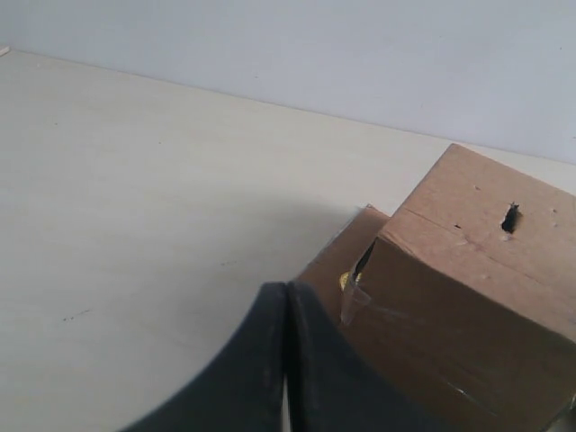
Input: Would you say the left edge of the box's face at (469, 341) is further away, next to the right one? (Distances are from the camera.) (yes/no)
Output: Yes.
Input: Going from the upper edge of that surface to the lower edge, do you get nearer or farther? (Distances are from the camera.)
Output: Farther.
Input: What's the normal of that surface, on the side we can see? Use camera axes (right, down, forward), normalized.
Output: (-0.41, 0.45, -0.80)
